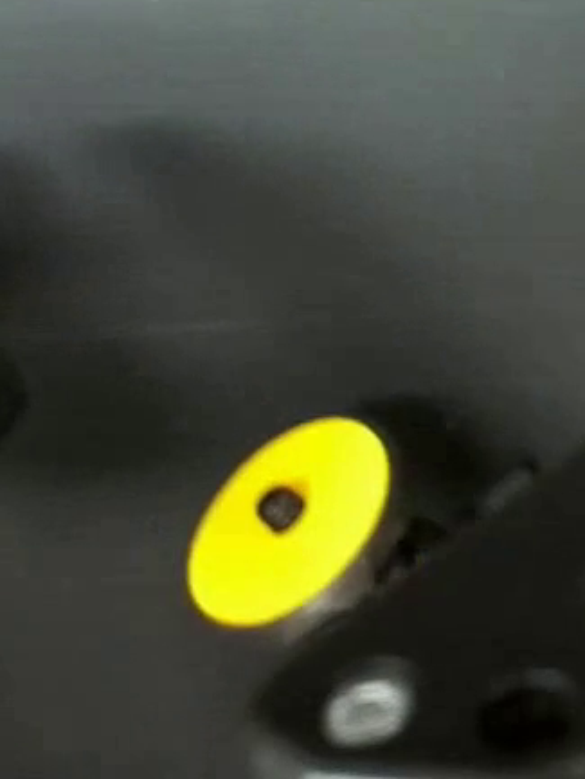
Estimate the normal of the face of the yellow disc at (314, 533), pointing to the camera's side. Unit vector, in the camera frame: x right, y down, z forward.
[-0.51, -0.53, -0.68]
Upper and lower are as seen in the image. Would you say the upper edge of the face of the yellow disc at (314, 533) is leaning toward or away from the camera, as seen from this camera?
away
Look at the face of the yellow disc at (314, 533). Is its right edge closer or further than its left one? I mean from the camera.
closer
